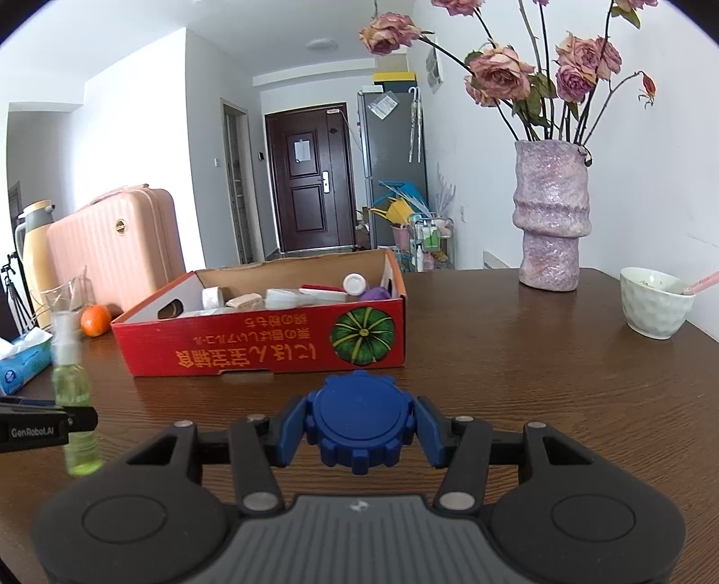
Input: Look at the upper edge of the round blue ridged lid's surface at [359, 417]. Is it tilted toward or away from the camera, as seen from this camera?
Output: away from the camera
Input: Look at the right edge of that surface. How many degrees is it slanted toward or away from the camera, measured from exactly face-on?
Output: away from the camera by 1°
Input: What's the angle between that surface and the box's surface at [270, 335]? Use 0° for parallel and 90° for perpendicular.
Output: 78°
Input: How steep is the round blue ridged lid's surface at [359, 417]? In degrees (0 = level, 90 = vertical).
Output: 16°
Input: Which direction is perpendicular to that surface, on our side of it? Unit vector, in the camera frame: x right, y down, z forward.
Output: [0.01, -0.84, -0.55]
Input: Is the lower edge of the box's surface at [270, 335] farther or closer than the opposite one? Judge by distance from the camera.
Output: farther
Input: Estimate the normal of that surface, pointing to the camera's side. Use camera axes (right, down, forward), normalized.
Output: [-0.01, 0.37, -0.93]
